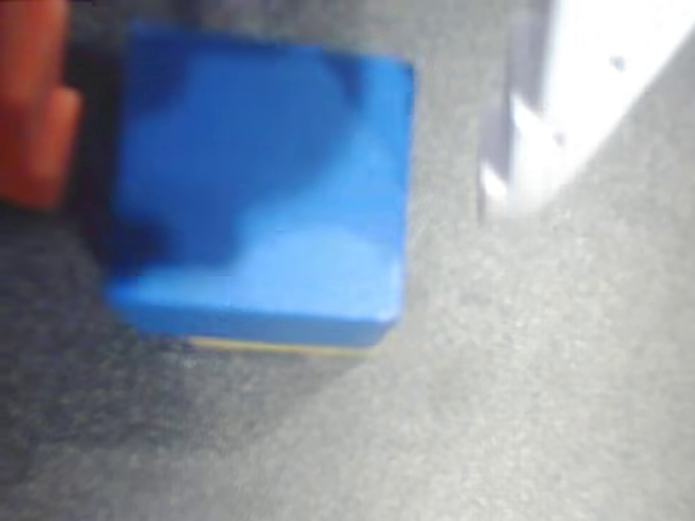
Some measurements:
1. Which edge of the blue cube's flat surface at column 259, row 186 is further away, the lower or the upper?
The upper edge
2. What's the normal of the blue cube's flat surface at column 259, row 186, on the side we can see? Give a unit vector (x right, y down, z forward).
x=0.05, y=-0.14, z=-0.99
